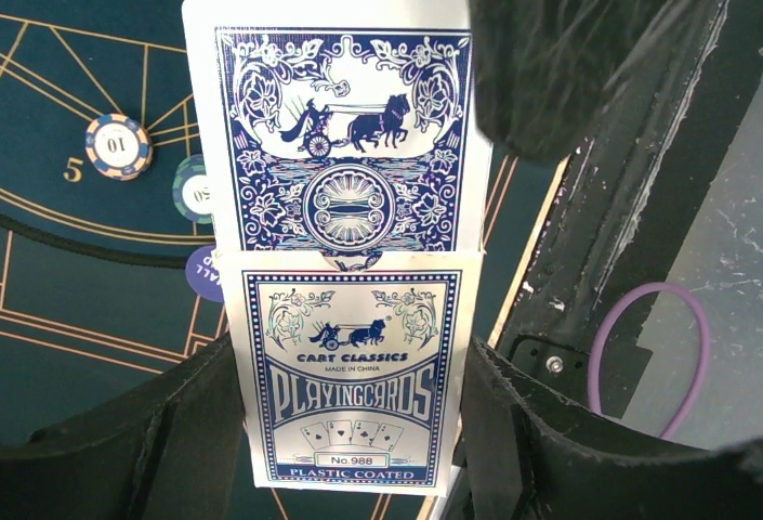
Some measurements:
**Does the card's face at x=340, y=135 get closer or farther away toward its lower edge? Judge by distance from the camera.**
Farther away

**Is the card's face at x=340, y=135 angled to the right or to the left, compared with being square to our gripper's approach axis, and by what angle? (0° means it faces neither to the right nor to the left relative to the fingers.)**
Right by 3°

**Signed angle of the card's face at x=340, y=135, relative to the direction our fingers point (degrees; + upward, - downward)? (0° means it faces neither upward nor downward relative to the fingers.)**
23

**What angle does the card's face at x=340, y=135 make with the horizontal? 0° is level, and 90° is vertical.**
10°

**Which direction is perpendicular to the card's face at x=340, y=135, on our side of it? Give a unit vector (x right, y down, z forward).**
x=0.06, y=0.41, z=-0.91

